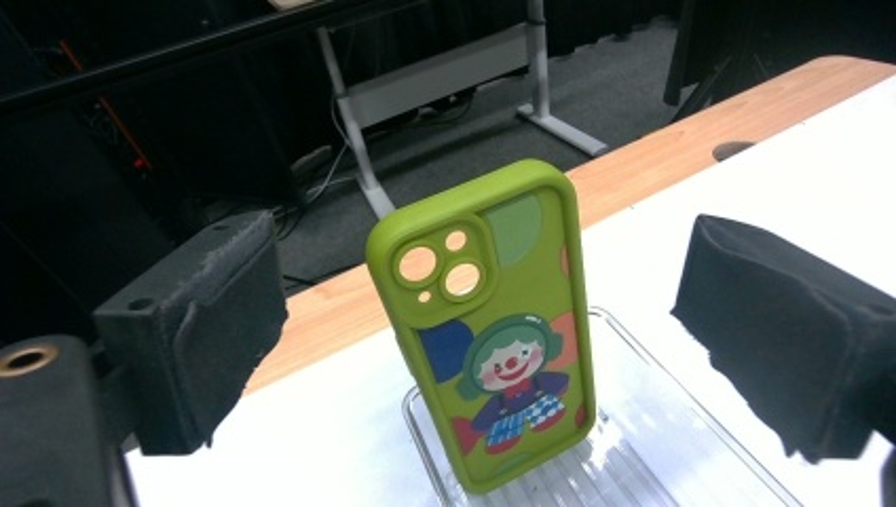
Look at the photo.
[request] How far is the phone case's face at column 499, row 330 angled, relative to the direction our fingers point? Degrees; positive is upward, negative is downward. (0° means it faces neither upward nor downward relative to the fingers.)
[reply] -11
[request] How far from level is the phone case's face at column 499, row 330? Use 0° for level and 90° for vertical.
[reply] 83°
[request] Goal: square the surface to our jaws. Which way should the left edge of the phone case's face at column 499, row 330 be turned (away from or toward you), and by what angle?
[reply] Turn it away from me by 21°
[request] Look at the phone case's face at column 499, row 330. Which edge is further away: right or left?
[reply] Right
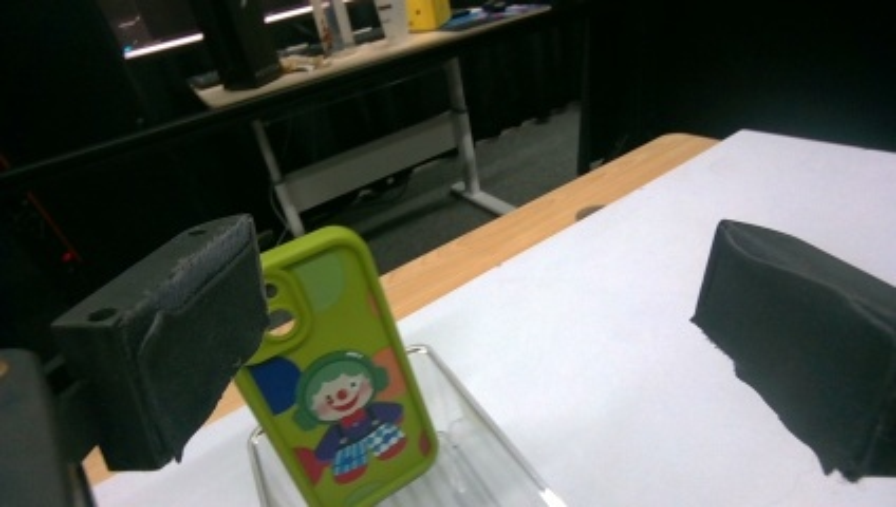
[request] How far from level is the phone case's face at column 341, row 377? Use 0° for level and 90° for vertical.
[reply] 81°
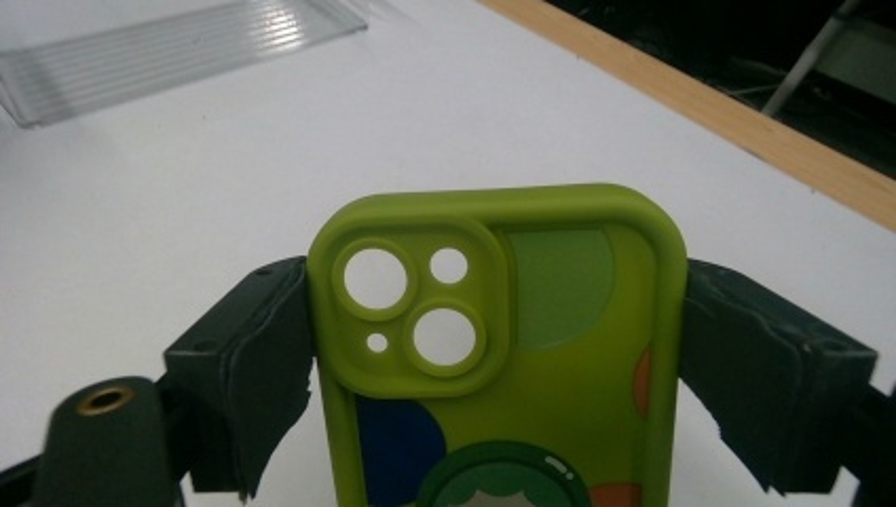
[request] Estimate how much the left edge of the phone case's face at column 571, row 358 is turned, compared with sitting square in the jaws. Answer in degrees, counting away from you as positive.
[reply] 3
